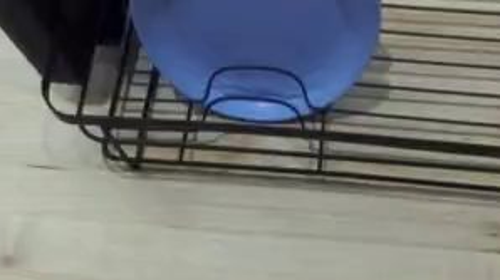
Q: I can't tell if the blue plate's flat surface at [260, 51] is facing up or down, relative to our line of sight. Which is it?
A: down
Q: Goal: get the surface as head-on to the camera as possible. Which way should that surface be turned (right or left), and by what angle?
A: turn it 6 degrees right
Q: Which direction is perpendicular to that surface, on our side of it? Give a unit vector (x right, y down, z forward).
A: [-0.11, 0.42, -0.90]
